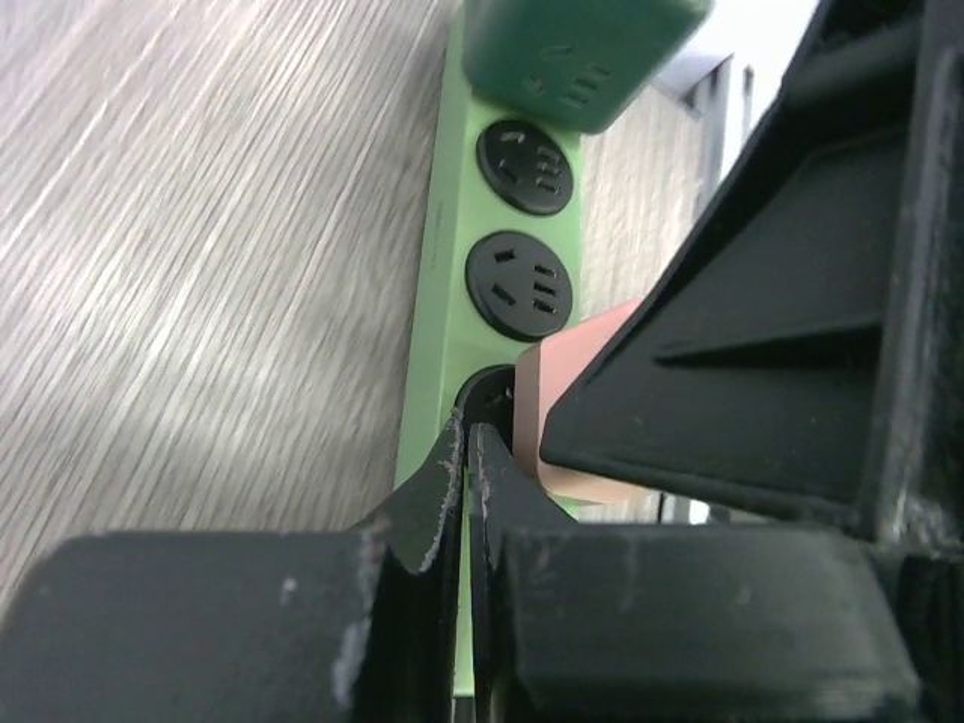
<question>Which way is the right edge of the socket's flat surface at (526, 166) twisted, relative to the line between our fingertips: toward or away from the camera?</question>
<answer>away from the camera</answer>
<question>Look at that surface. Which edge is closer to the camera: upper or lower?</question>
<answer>the lower edge</answer>
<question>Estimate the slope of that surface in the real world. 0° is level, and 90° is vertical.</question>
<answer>3 deg</answer>
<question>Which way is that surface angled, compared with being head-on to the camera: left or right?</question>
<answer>right</answer>
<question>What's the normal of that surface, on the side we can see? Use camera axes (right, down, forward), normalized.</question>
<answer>x=0.48, y=-0.23, z=-0.85</answer>
